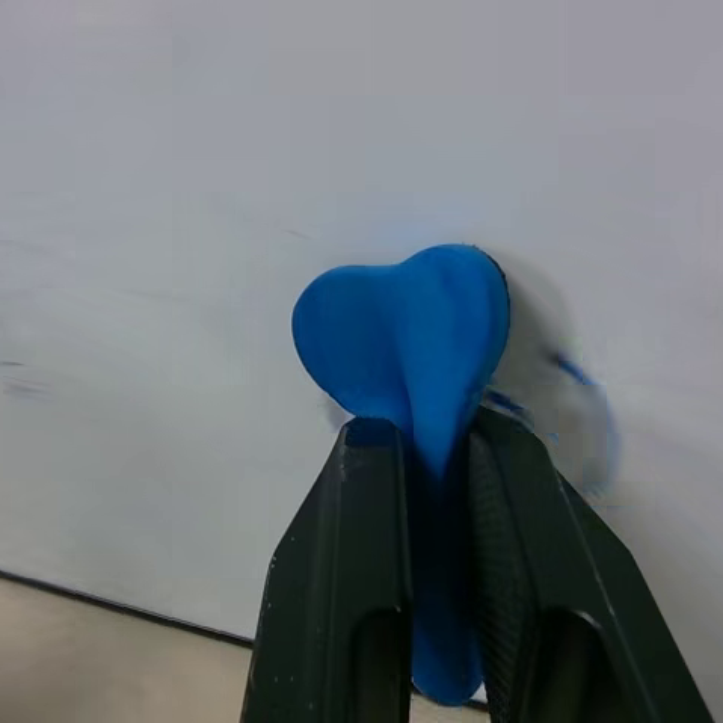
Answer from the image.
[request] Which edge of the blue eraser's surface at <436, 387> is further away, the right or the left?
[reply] The left edge
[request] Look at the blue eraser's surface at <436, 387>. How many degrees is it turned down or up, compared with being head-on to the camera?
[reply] Down by 4 degrees
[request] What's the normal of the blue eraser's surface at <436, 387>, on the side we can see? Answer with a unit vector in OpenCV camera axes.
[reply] [-0.49, 0.03, -0.87]
